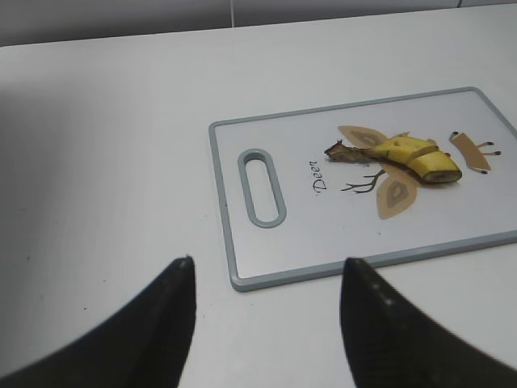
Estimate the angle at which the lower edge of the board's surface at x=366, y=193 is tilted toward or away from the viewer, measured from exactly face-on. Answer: 39 degrees toward the viewer
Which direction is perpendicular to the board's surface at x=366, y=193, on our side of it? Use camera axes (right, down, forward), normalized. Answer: [-0.02, -0.61, -0.79]
